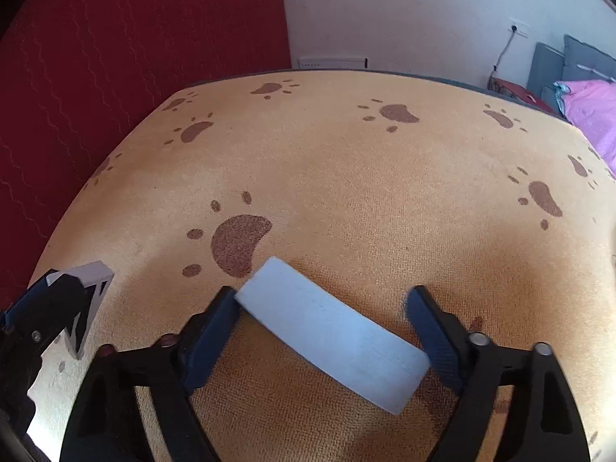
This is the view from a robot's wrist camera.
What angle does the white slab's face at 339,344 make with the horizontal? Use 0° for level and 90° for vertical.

2 degrees

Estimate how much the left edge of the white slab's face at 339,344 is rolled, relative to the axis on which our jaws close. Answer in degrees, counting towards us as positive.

-4

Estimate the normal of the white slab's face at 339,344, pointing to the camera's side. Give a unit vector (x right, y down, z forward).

(-0.11, -0.55, -0.83)

